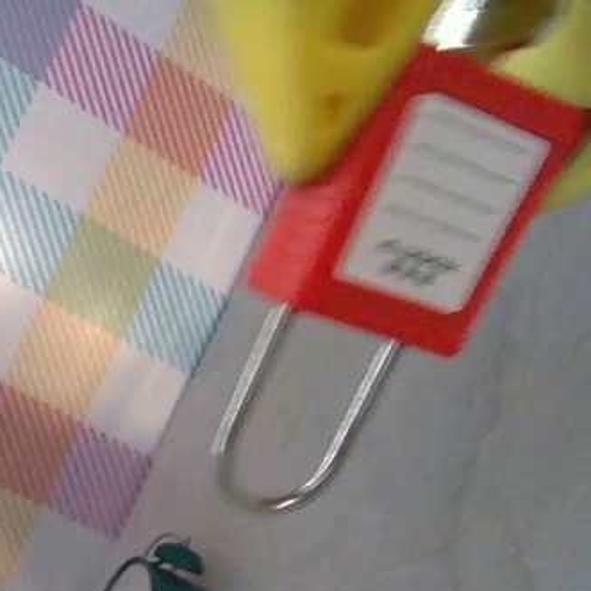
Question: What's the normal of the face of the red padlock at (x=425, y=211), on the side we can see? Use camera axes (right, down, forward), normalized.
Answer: x=0.50, y=0.24, z=-0.83

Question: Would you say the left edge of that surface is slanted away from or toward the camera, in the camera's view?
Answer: Toward

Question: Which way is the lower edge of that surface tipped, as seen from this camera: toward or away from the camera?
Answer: Away

